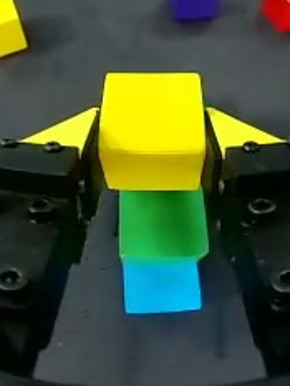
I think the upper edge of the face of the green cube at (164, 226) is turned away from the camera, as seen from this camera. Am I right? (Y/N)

Y

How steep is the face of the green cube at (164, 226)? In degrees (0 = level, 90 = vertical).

2 deg

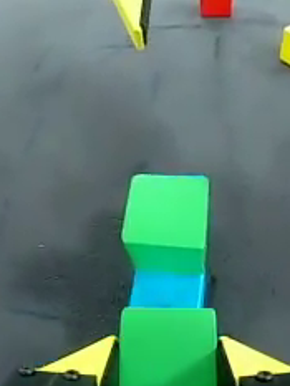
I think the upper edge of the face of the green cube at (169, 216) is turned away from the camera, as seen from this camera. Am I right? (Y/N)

Y

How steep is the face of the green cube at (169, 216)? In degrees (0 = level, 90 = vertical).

2 deg

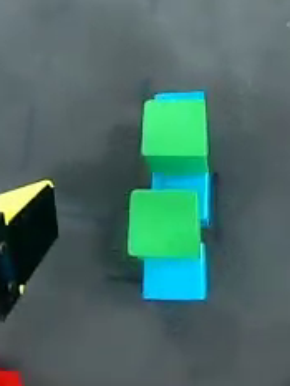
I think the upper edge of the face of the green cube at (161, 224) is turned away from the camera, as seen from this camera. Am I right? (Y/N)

Y

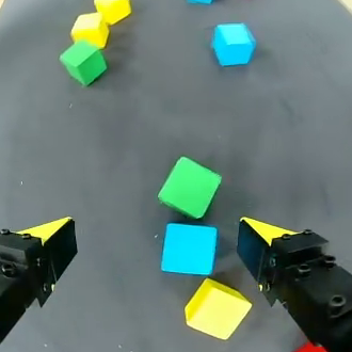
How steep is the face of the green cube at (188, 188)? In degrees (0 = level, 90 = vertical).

0 deg

